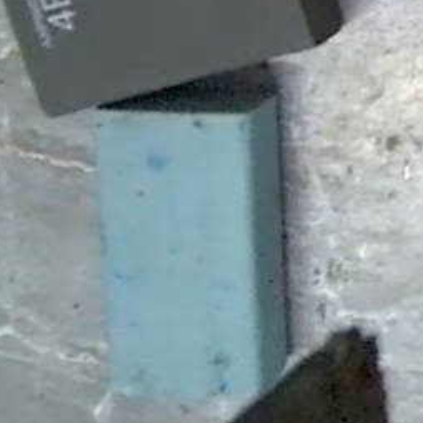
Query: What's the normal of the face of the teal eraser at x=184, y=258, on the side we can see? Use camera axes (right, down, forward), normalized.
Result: [-0.49, 0.41, -0.77]
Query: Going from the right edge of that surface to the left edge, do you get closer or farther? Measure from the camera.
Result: farther
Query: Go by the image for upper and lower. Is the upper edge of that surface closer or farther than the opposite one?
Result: closer
